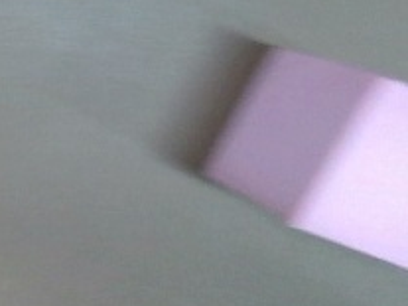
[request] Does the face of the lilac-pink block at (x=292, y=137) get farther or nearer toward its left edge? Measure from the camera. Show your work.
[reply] Normal (right, down, forward): (-0.74, -0.36, -0.58)
Result: Farther.
